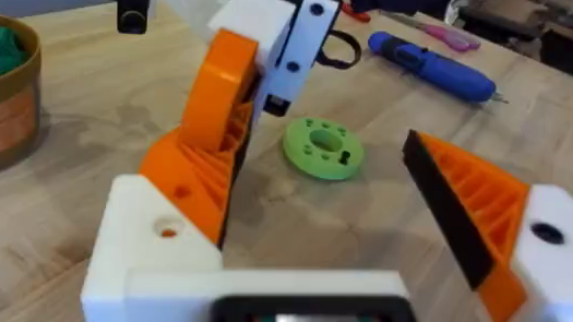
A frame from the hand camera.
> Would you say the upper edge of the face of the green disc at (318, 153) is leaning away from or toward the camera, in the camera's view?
away from the camera
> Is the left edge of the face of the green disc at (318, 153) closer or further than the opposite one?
closer
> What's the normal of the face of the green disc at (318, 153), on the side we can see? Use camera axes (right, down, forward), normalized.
(0.26, -0.72, -0.65)
